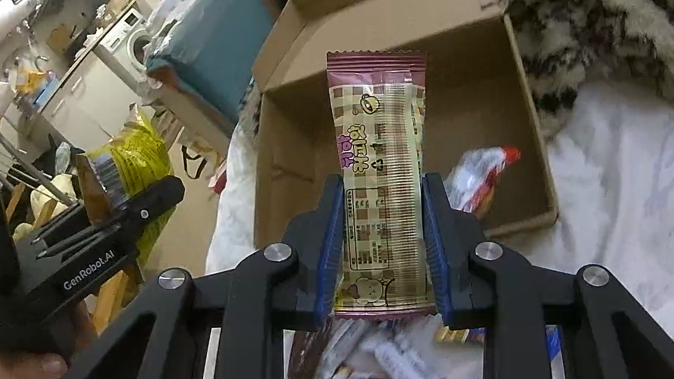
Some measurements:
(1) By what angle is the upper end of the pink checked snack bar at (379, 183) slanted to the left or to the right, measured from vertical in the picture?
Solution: 2 degrees to the left
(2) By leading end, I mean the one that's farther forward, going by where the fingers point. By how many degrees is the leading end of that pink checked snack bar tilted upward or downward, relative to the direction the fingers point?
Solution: 58 degrees upward
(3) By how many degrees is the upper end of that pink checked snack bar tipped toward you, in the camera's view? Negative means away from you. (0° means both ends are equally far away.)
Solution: -4
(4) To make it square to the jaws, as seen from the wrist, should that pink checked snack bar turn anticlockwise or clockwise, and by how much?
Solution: turn it 2 degrees clockwise
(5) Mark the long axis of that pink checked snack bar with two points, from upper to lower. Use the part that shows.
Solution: (375, 50) and (384, 315)
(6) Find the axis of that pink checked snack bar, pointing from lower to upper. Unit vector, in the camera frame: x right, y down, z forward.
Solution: x=-0.01, y=-1.00, z=0.04
